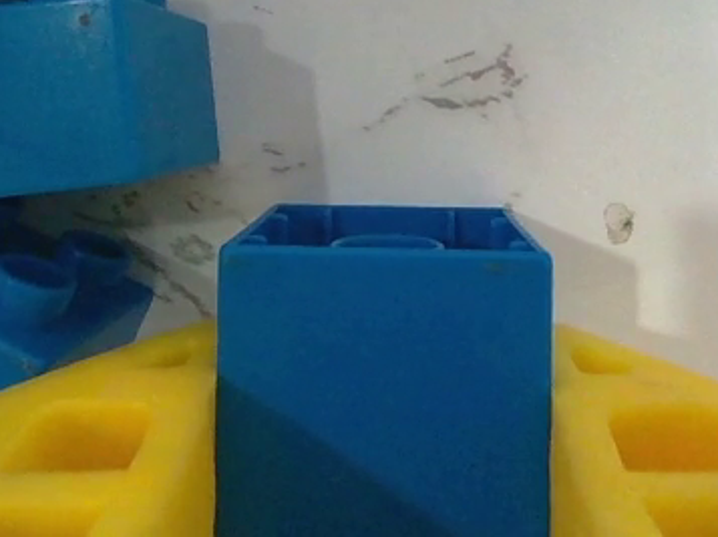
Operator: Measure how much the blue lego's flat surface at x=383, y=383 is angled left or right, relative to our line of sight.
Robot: left by 1°
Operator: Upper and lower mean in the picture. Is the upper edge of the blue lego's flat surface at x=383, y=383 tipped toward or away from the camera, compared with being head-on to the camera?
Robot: toward
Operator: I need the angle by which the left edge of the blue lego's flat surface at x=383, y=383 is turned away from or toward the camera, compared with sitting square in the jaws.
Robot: away by 1°
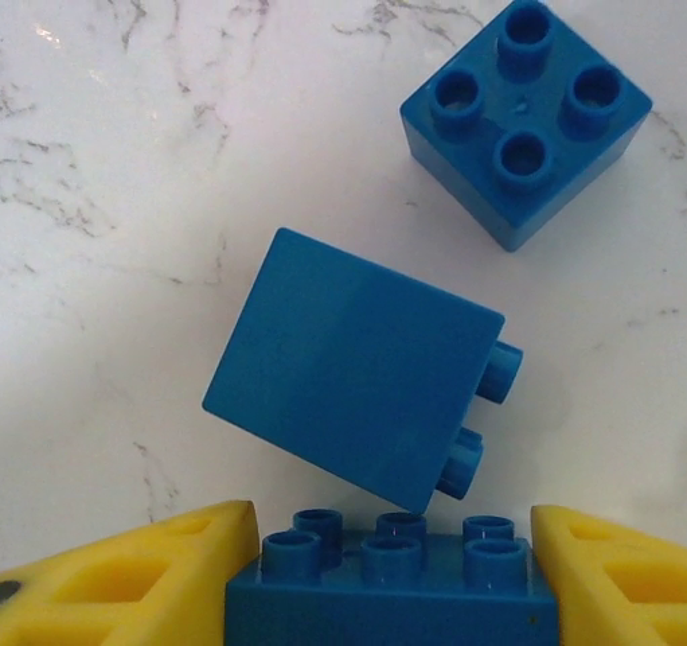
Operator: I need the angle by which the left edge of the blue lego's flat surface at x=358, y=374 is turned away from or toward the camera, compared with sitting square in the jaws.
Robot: away by 9°
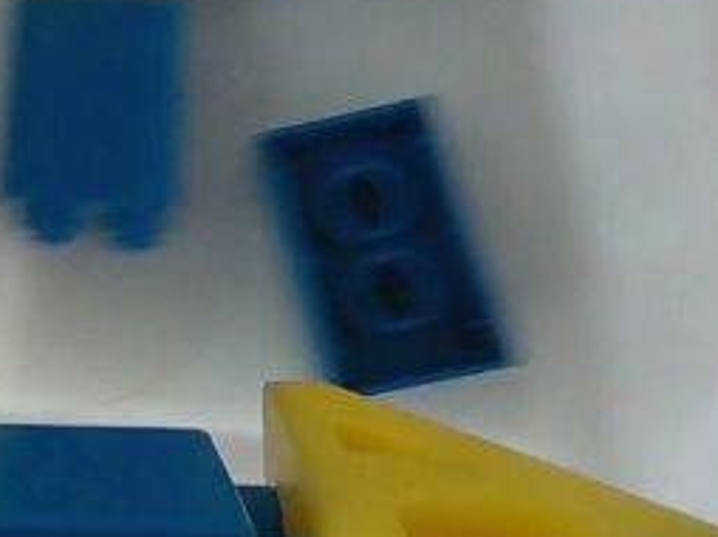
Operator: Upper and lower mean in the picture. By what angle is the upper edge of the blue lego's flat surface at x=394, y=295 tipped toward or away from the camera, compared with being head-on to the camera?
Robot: away by 3°
